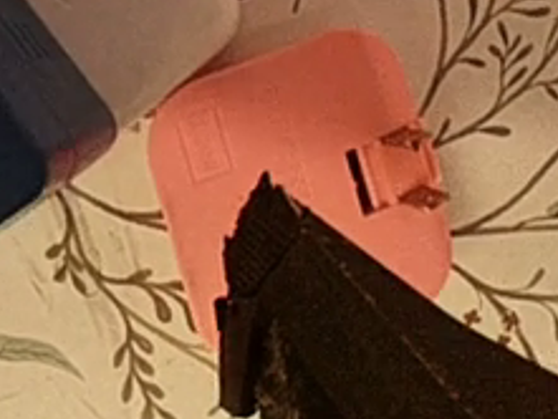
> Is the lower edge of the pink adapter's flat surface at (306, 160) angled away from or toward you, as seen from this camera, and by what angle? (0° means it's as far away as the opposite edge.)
away by 7 degrees
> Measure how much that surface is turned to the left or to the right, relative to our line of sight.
right by 5 degrees
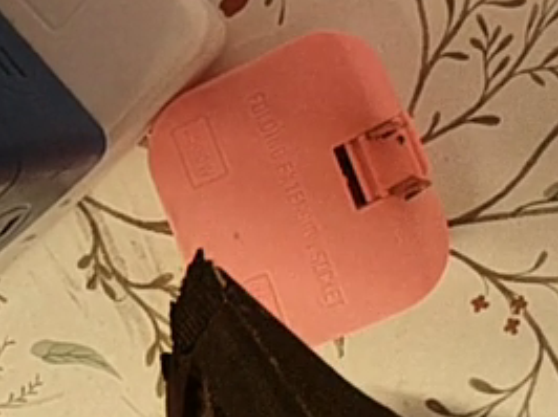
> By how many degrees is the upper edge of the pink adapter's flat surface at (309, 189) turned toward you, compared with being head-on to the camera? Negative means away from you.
6
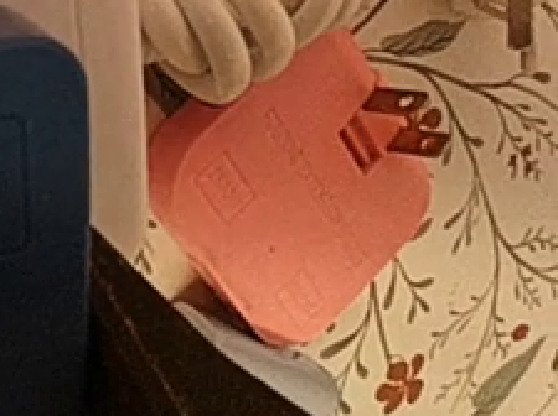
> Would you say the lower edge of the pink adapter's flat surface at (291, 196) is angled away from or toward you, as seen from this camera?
away
